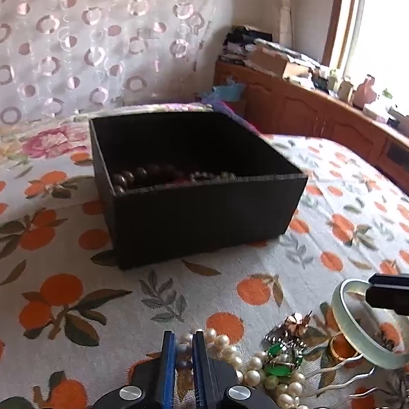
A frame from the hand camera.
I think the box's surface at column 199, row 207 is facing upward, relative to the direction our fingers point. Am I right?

no

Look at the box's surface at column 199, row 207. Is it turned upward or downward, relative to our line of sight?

down

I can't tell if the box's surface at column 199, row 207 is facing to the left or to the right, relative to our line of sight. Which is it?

right

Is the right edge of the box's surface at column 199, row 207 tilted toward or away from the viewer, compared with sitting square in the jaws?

away

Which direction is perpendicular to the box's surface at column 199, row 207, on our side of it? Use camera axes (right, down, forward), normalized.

(0.41, 0.59, -0.70)

